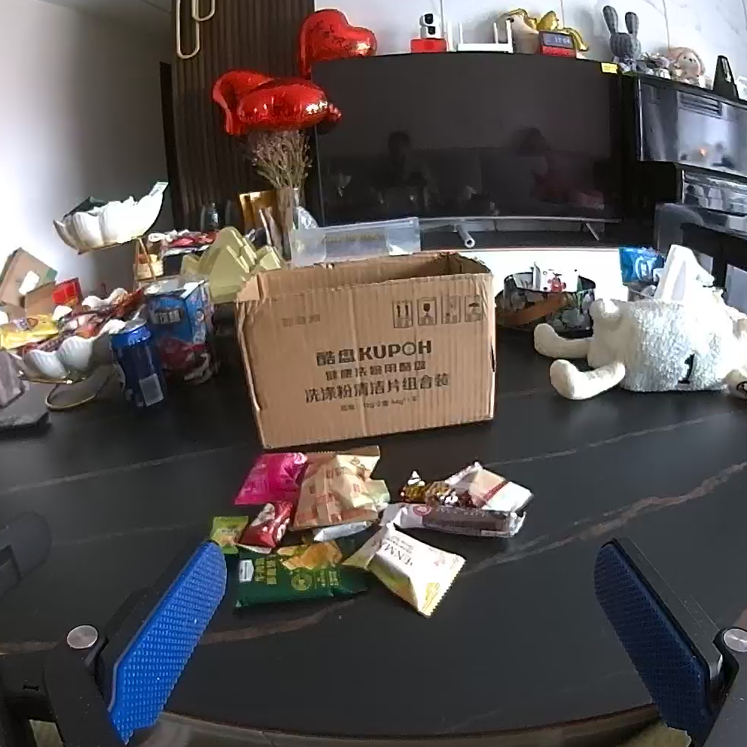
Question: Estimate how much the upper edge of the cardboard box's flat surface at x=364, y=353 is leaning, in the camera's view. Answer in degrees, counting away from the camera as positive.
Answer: -21

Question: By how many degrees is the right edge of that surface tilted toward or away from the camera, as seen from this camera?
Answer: 5 deg away.

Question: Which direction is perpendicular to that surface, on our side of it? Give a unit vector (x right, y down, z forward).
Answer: x=0.09, y=0.40, z=-0.91

